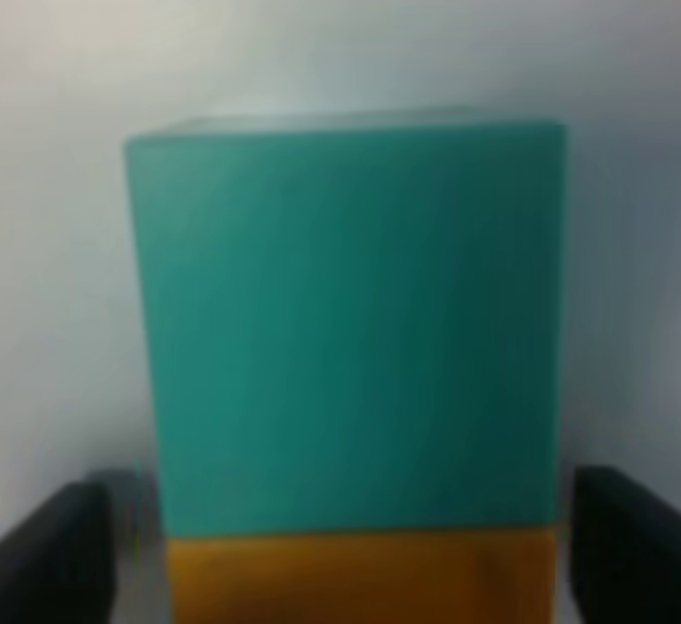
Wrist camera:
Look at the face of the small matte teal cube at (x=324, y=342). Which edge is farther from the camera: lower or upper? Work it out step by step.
Normal (right, down, forward): (0.07, 0.26, -0.96)
Result: the lower edge
